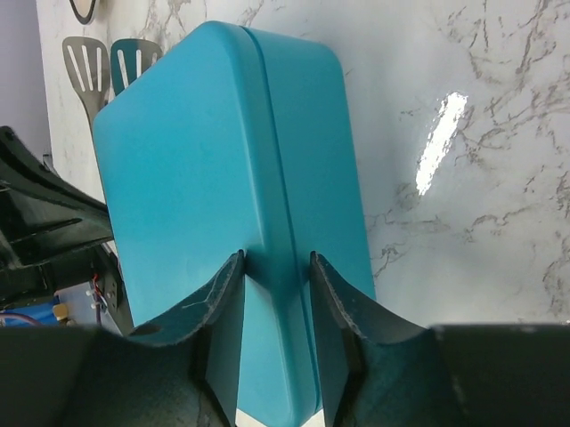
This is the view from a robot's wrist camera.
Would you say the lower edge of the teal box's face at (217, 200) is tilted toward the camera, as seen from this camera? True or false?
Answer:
false
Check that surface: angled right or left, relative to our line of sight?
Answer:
left
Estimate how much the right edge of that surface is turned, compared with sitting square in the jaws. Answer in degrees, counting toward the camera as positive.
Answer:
45
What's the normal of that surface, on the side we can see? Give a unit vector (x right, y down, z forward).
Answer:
[-0.70, 0.19, -0.69]
